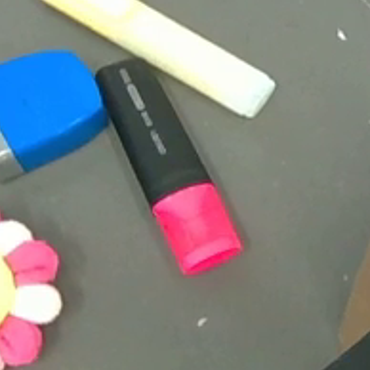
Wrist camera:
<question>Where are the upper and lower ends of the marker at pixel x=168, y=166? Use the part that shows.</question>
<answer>x=119, y=62 and x=215, y=266</answer>
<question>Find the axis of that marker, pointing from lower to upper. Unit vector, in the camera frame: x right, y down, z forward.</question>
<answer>(-0.37, -0.82, 0.43)</answer>
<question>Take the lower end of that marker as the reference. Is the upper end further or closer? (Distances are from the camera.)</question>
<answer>Further</answer>
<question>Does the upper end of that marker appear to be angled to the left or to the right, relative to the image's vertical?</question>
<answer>Left</answer>
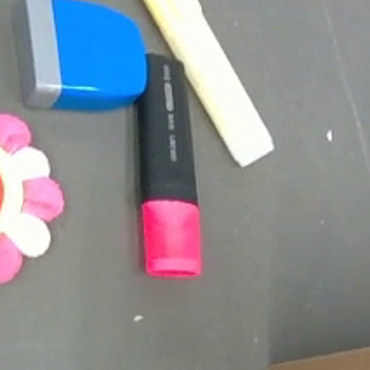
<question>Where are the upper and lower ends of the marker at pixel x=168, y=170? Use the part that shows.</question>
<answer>x=161, y=54 and x=174, y=277</answer>
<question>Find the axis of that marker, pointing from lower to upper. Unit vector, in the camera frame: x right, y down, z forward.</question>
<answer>(-0.05, -0.94, 0.34)</answer>
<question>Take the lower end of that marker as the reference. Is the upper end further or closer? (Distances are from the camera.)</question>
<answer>Further</answer>
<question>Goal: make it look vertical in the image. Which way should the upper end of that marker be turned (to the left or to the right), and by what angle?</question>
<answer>Turn it 3 deg right</answer>
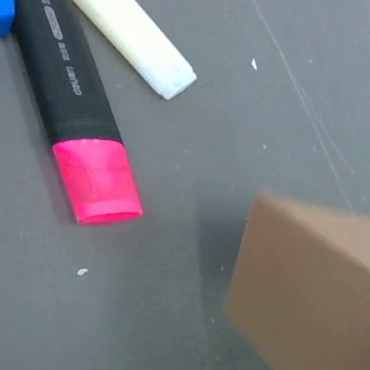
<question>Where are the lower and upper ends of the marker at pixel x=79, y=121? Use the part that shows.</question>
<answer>x=114, y=221 and x=33, y=0</answer>
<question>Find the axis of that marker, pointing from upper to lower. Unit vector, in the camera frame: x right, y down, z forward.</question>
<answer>(0.27, 0.92, -0.29)</answer>
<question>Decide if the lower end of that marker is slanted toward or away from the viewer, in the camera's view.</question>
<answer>Toward</answer>
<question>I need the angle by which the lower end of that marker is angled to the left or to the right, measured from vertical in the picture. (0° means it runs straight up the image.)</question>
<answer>20 deg right</answer>
